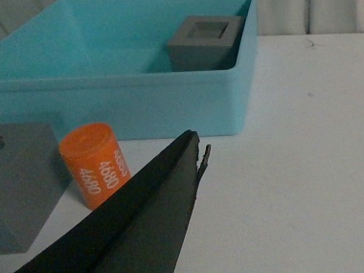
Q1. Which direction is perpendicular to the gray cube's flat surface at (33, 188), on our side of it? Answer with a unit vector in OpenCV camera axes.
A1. (0.96, 0.01, -0.28)

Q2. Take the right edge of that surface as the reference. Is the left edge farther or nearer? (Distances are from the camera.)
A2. nearer

